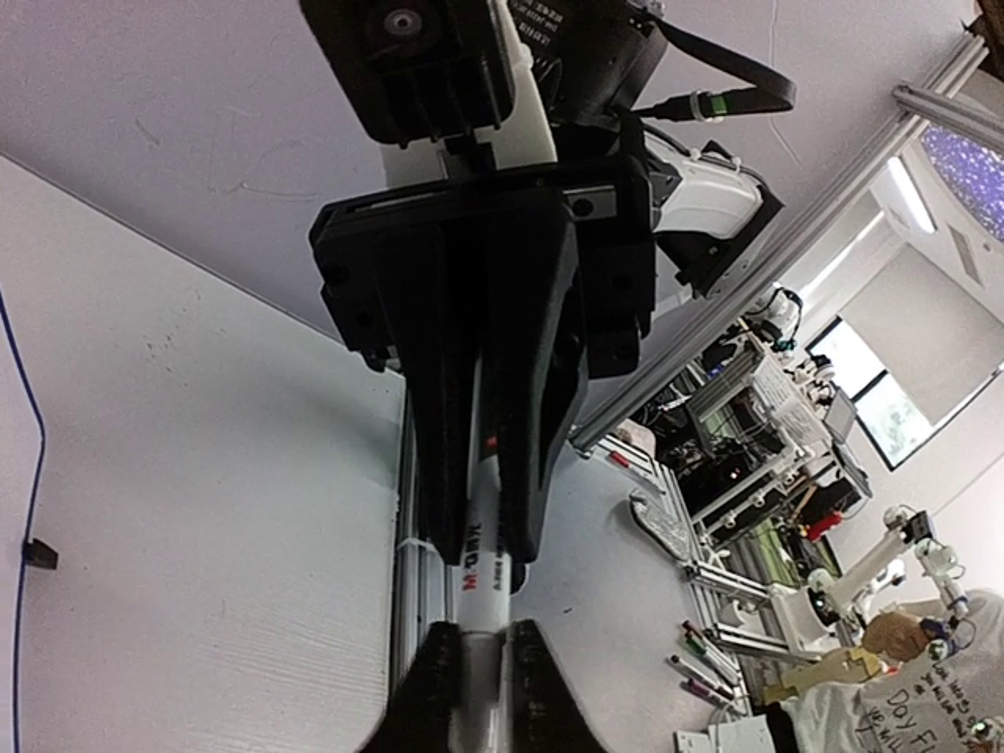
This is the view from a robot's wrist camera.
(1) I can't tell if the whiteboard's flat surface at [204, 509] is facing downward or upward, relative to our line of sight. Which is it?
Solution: Up
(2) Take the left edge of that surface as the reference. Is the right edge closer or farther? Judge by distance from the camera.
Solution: Farther
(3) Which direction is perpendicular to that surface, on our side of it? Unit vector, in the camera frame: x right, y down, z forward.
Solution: x=0.61, y=-0.64, z=-0.46
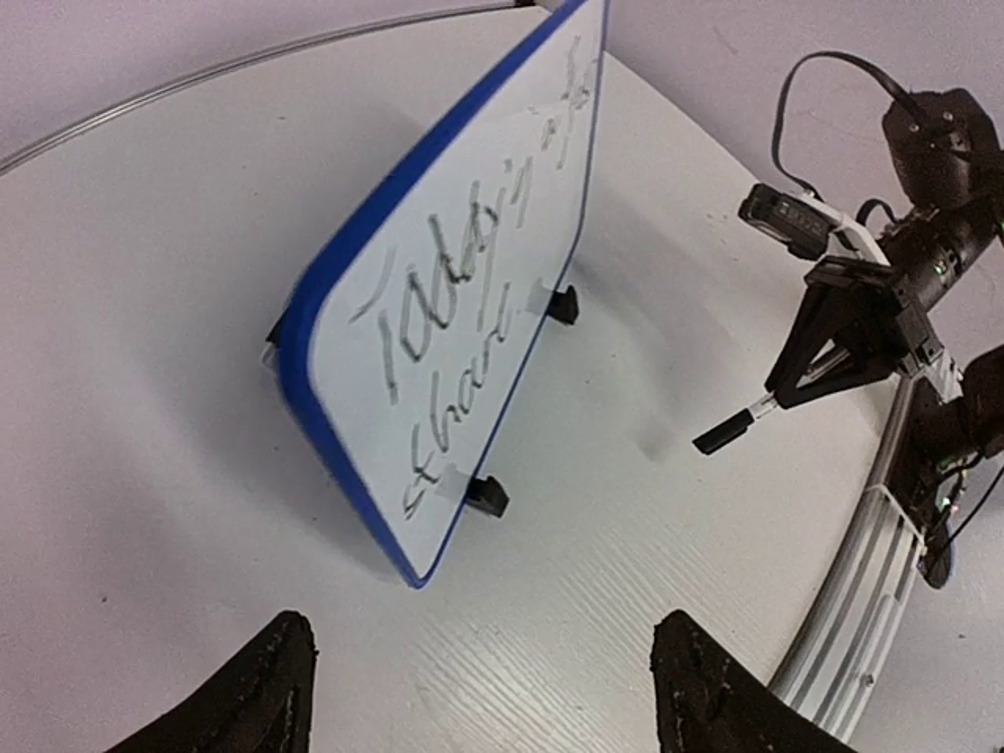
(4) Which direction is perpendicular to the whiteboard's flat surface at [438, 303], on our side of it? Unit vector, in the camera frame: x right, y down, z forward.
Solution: x=0.94, y=0.30, z=-0.19
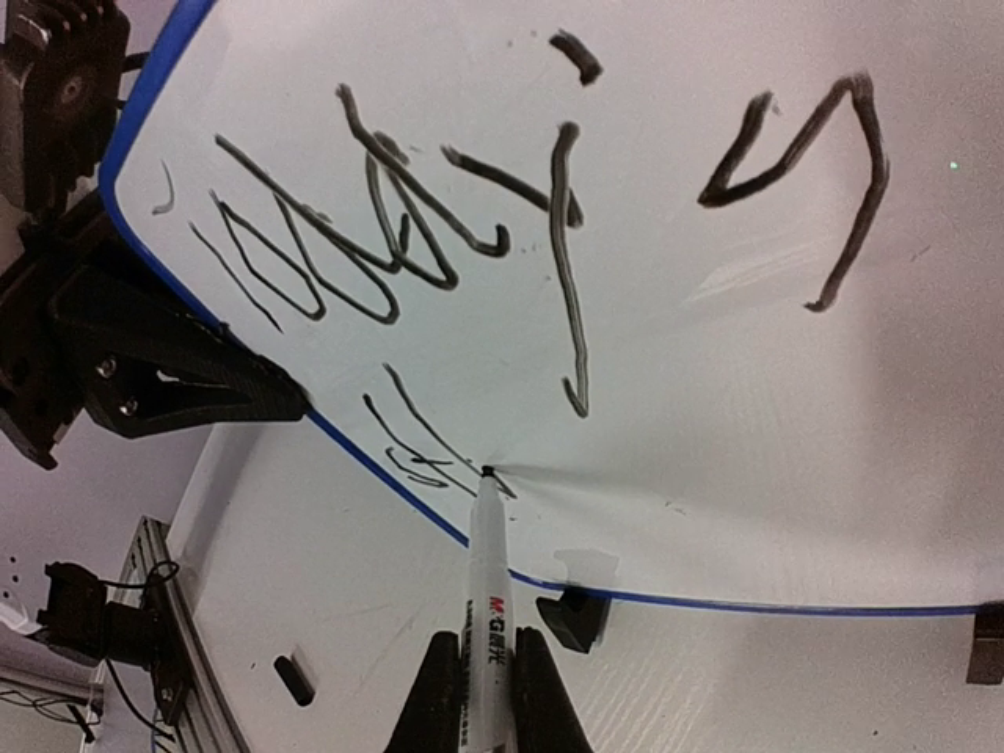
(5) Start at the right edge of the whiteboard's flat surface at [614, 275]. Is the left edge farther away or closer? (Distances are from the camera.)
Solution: Farther away
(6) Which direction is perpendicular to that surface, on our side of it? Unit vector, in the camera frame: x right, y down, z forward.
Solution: x=-0.36, y=0.76, z=-0.54
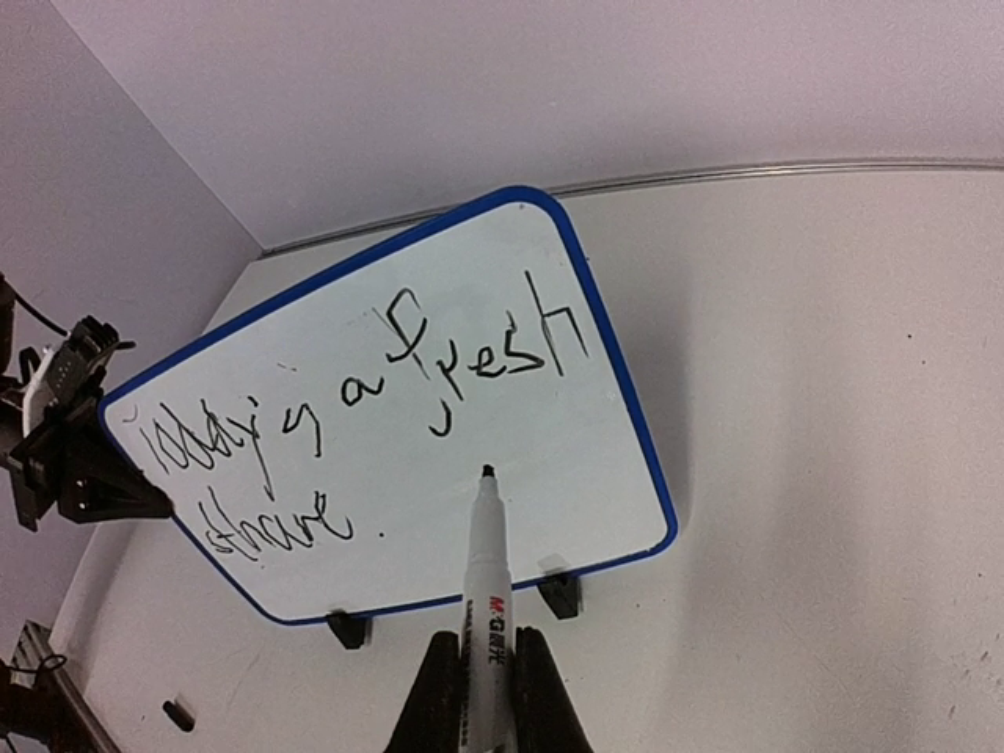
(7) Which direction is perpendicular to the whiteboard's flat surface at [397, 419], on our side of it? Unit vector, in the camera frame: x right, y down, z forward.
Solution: x=-0.07, y=0.52, z=-0.85
